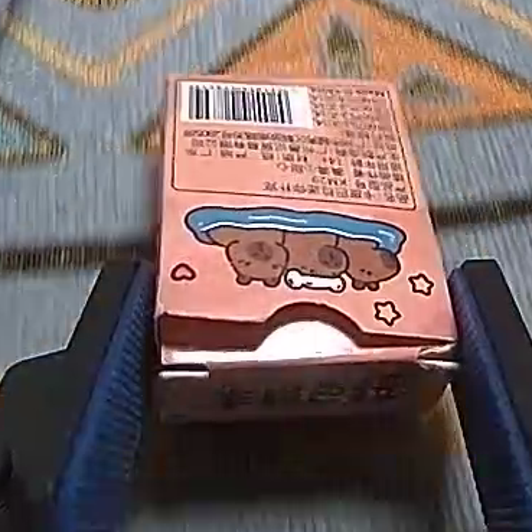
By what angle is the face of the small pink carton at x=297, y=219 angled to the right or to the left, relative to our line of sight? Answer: 10° to the right
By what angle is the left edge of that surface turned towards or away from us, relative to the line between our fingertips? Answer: 7° towards us
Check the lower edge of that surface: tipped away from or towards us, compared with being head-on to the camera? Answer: towards us
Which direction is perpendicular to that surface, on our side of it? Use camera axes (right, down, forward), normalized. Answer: (0.11, -0.50, -0.86)
